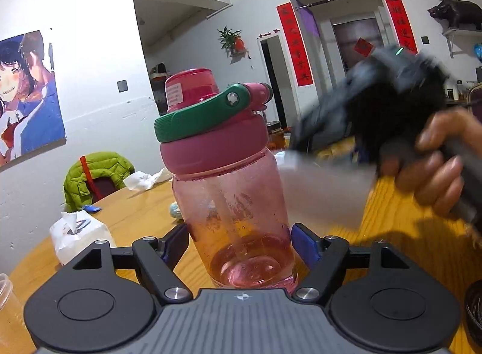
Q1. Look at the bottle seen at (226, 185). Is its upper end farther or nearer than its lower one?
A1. nearer

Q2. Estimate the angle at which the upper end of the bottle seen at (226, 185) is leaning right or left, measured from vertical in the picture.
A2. left by 16 deg

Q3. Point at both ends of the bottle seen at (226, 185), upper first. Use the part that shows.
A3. (196, 68) and (261, 301)

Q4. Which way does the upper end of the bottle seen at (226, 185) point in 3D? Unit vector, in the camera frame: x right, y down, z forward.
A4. x=-0.24, y=-0.93, z=-0.28

